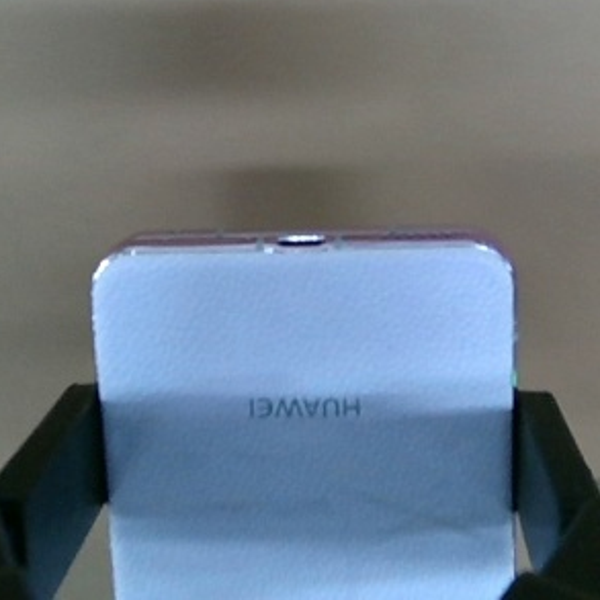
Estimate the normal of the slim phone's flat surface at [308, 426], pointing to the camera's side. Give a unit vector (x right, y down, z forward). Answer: [-0.06, 0.29, -0.95]
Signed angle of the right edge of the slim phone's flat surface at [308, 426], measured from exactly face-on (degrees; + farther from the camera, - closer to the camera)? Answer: -3
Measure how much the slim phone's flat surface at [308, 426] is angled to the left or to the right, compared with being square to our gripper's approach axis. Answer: To the right by 1 degree
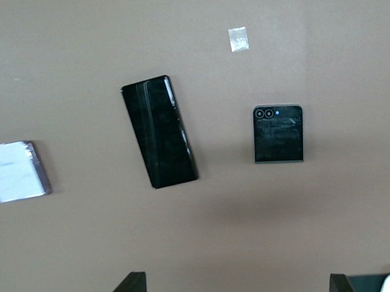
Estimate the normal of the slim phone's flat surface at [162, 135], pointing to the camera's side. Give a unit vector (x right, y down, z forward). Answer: [-0.22, 0.19, -0.96]
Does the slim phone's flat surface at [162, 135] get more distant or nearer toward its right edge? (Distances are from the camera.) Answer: Nearer
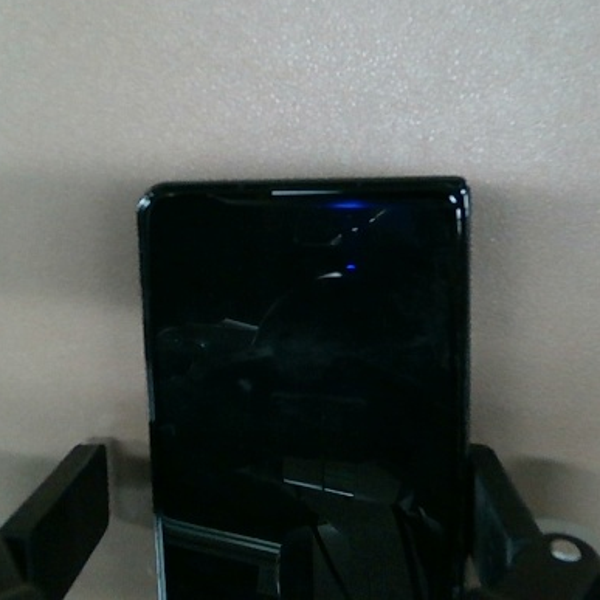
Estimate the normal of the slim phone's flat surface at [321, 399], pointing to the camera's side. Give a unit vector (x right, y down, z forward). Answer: [-0.15, 0.21, -0.97]
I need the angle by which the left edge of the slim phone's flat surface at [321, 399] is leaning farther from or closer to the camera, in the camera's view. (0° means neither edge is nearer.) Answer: Farther from the camera by 7 degrees
